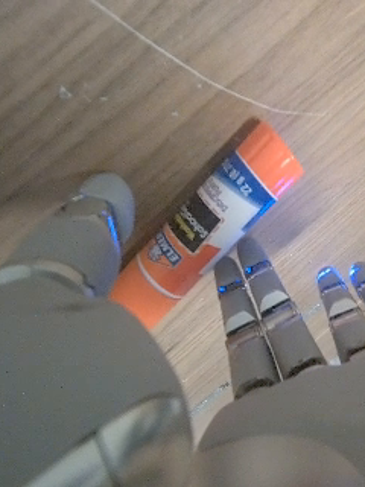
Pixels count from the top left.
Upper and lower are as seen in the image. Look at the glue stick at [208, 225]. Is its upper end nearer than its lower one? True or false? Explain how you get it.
Ends: upper [285, 143]; lower [127, 312]
Axis, lower to upper (right, down, forward): (0.66, -0.69, -0.29)
Result: true
